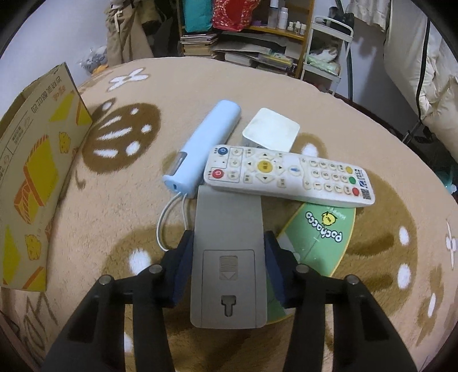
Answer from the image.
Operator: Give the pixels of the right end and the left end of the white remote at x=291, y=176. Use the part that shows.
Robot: x=376, y=193 and x=204, y=163
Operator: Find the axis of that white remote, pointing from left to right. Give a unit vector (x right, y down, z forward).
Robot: [0.99, 0.14, -0.03]
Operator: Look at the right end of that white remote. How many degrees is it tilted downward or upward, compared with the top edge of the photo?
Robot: 10 deg downward
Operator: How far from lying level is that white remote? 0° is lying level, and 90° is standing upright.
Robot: 0 deg
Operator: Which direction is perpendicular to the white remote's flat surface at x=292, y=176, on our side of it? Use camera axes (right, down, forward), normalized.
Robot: [0.03, -0.44, -0.90]
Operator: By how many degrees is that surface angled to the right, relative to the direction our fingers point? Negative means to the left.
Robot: 2
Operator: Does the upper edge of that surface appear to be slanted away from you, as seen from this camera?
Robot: yes
